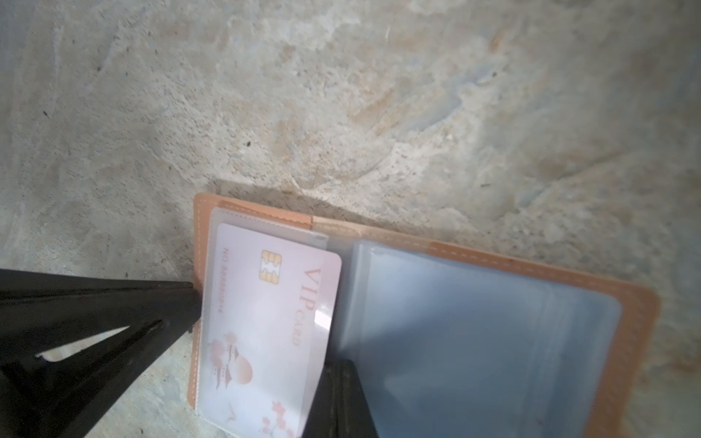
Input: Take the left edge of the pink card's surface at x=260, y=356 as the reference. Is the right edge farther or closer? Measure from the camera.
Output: Closer.
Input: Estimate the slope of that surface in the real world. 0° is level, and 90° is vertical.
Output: 2°.
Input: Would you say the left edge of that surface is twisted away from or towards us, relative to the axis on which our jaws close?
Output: Away.
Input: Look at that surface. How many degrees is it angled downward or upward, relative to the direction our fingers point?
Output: Up by 23°.
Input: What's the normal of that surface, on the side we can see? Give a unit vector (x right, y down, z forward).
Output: [-0.26, 0.00, -0.97]
